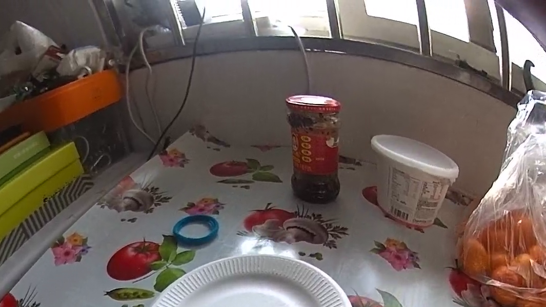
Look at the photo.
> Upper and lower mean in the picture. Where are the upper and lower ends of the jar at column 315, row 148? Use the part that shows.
column 311, row 94 and column 315, row 203
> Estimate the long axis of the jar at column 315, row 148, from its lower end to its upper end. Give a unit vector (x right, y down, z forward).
(-0.06, -0.94, -0.34)
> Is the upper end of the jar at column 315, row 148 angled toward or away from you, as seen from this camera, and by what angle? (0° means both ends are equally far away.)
toward me by 20°
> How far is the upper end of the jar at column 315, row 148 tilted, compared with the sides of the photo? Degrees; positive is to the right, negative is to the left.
-2
